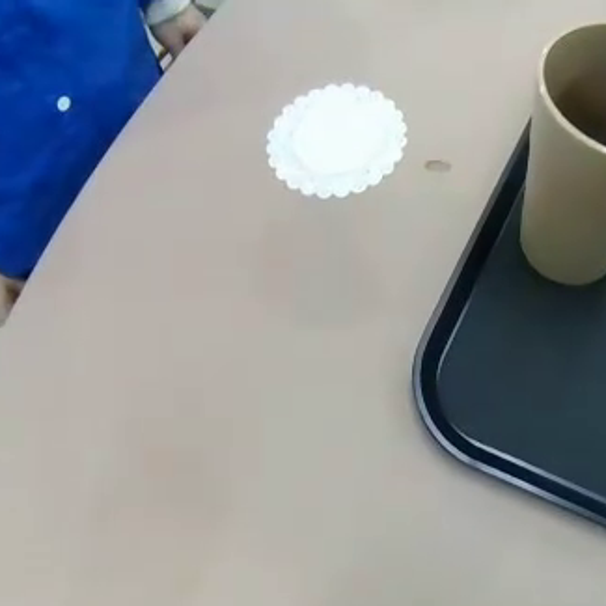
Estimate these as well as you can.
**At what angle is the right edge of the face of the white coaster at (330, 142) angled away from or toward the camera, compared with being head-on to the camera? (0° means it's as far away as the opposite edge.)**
toward by 9 deg

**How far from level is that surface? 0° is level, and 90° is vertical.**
0 deg

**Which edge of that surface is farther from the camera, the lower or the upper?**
upper

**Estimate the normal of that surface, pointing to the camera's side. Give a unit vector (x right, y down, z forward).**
[-0.18, -0.37, -0.91]

